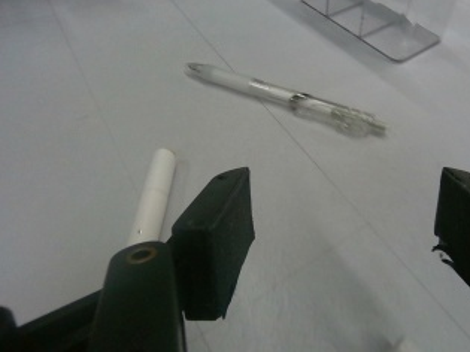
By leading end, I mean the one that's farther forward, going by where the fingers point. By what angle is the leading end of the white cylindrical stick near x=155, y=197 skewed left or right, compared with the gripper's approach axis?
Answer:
left by 5 degrees
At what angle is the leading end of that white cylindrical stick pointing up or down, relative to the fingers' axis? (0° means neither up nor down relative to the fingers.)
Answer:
up by 36 degrees
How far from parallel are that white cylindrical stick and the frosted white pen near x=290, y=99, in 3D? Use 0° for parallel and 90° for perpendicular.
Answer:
62 degrees
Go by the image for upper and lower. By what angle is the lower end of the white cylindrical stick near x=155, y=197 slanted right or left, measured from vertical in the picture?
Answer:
left by 15 degrees
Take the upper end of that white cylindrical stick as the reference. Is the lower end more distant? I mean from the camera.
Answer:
no
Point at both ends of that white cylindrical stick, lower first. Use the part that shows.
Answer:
x=142, y=247 and x=167, y=149
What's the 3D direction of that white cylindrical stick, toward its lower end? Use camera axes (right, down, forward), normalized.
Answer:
(-0.08, 0.81, -0.58)
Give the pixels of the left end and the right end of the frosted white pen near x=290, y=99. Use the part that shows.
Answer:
x=188, y=65 and x=384, y=132
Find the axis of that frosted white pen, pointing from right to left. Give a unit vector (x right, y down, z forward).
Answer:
(-0.84, -0.36, 0.41)
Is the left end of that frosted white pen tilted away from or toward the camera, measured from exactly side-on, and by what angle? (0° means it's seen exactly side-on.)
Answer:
away from the camera by 22 degrees
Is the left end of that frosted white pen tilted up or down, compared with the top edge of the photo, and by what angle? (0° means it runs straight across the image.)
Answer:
up by 19 degrees
